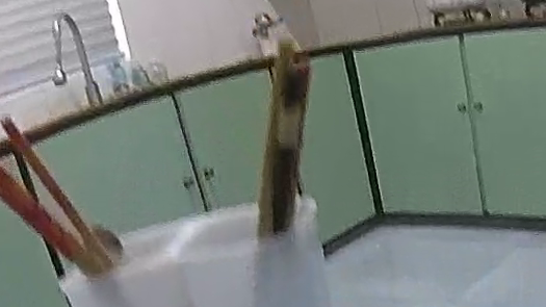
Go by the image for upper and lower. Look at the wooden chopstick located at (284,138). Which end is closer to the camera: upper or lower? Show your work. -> Ends: upper (295,39); lower (275,238)
Axis, lower to upper (right, down, forward): [0.05, -0.84, -0.54]
Result: upper
